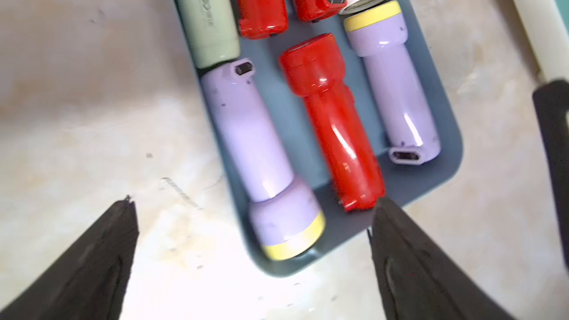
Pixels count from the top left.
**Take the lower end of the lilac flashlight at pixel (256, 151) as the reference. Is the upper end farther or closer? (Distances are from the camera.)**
closer

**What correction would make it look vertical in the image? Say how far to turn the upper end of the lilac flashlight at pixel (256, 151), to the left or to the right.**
turn it to the right by 23 degrees

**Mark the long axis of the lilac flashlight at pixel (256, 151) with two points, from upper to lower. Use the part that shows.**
(219, 66) and (300, 253)

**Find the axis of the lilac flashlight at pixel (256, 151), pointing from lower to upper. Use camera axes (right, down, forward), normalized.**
(-0.42, -0.88, -0.23)

